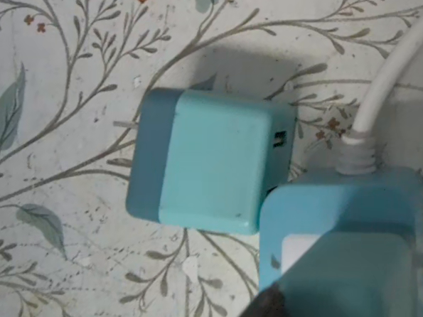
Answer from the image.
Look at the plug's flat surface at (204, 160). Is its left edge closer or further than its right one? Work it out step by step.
Normal (right, down, forward): (-0.46, 0.10, -0.88)
Result: further
